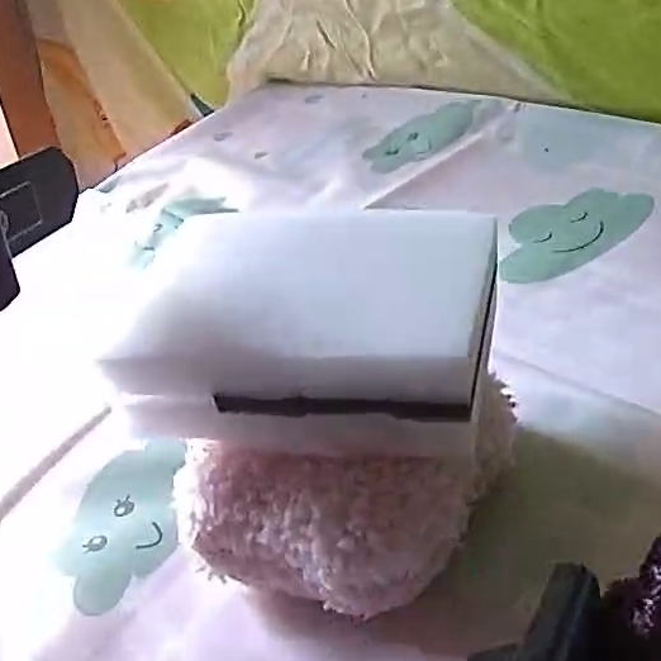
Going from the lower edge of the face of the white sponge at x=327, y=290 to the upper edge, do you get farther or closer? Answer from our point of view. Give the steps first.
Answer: Normal (right, down, forward): x=-0.20, y=-0.77, z=-0.61
Result: farther
